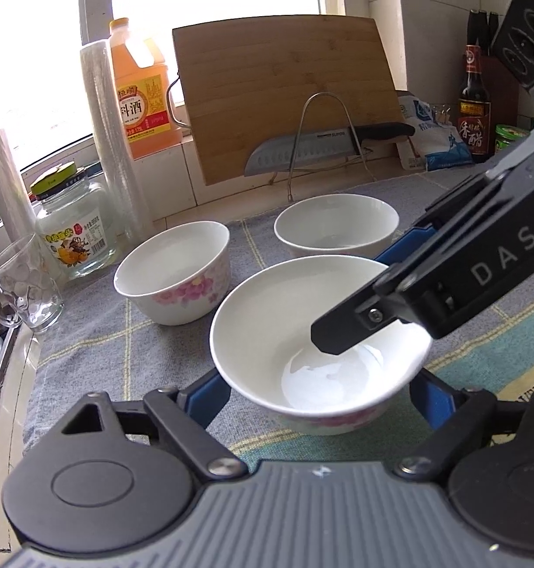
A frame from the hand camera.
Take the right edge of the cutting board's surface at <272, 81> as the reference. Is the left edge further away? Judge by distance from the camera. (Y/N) N
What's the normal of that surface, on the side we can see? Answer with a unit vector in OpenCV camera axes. x=0.30, y=0.20, z=-0.93
